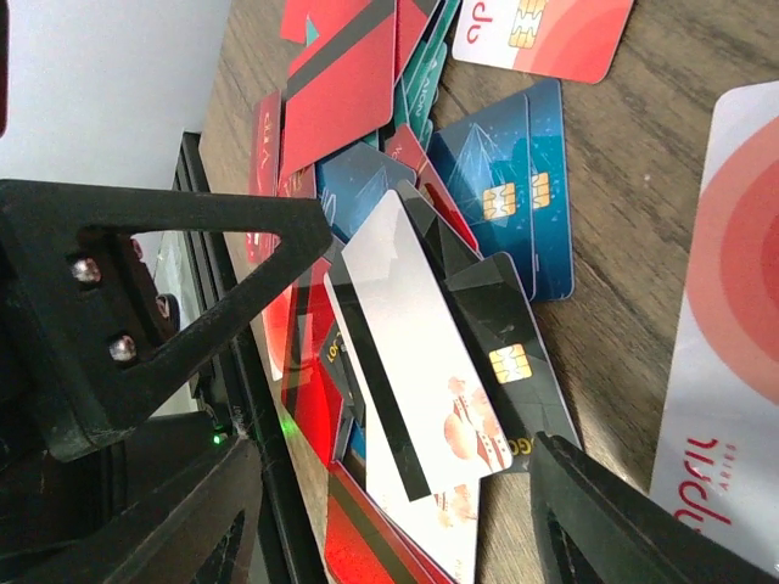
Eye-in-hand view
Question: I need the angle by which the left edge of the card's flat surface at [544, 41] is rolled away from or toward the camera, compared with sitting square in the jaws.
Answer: 54° away

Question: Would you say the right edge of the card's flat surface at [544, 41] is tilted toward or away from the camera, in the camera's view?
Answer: toward

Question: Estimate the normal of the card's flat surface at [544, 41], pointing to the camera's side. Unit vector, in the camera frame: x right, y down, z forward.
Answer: [-0.82, 0.06, -0.57]

